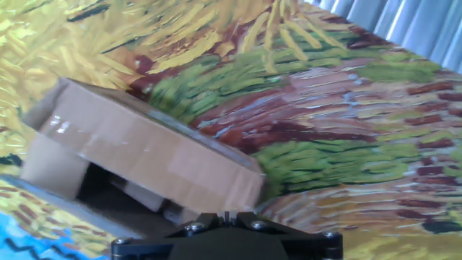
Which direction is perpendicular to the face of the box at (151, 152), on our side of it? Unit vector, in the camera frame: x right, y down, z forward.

(0.21, -0.51, -0.83)

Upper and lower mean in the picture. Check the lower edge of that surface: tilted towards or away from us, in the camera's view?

towards us

